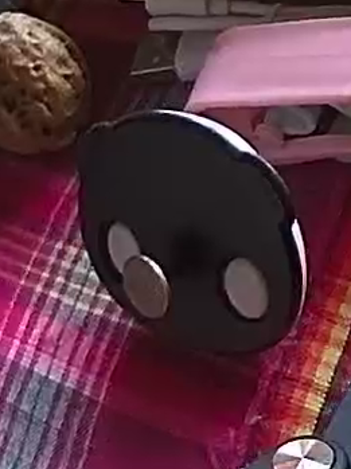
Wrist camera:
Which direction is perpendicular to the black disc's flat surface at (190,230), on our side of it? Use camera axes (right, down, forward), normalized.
x=-0.59, y=0.34, z=-0.73
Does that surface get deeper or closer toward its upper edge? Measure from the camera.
closer
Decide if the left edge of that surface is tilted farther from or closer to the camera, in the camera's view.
farther
